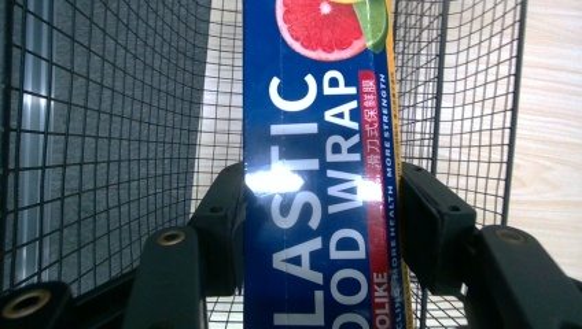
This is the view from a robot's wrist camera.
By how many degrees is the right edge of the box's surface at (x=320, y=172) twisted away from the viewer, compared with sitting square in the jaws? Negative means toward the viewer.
-4
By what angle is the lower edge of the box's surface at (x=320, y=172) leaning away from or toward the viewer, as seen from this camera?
5° toward the viewer.
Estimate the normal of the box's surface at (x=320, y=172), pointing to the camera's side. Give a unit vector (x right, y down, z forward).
x=-0.07, y=-0.11, z=-0.99
